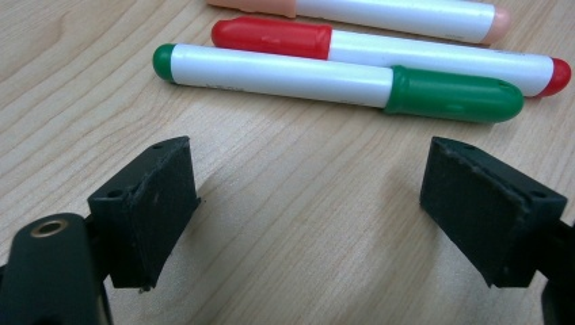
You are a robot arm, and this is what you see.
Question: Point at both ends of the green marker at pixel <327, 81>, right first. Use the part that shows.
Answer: <521, 107> and <153, 60>

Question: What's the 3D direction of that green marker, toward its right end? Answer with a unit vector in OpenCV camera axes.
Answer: (0.99, 0.15, -0.08)

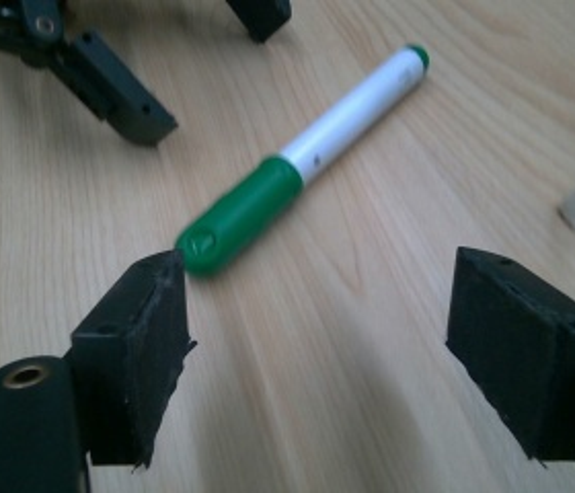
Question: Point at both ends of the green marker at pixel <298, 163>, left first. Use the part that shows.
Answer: <184, 266> and <423, 49>

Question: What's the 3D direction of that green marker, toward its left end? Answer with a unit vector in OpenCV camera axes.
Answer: (-0.62, 0.64, -0.45)

